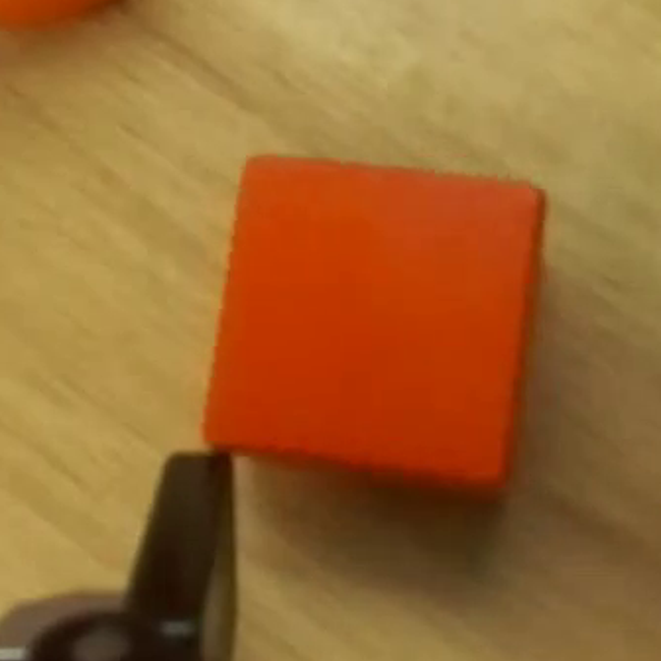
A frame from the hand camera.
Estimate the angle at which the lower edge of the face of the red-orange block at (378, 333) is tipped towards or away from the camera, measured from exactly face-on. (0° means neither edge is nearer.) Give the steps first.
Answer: Normal (right, down, forward): [-0.14, -0.09, -0.99]
Result: 5° towards the camera.
